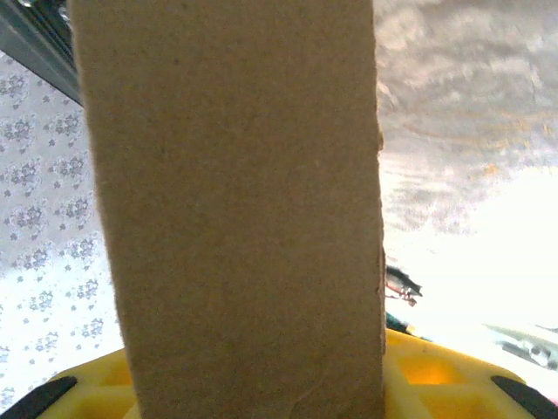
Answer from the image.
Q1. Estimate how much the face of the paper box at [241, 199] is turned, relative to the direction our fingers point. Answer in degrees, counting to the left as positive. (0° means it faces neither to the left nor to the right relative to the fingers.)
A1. -10

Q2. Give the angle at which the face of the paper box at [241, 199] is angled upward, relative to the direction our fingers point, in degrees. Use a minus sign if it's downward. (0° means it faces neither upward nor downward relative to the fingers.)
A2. 19

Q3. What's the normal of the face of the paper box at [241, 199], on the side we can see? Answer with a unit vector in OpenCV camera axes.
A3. x=0.16, y=0.10, z=-0.98

